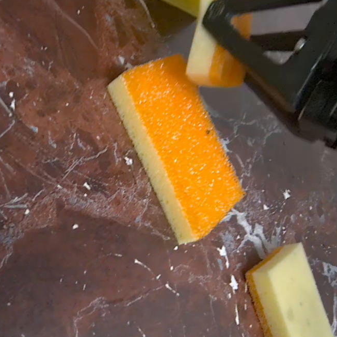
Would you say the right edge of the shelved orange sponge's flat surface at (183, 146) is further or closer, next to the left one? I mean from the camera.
Further.
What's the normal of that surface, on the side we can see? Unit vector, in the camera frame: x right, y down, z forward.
(0.70, -0.29, -0.66)
